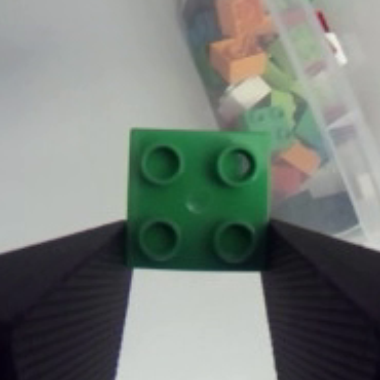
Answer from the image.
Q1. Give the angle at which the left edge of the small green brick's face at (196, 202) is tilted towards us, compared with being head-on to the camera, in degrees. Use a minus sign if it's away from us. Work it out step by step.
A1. Normal (right, down, forward): (-0.02, 0.06, -1.00)
Result: -1

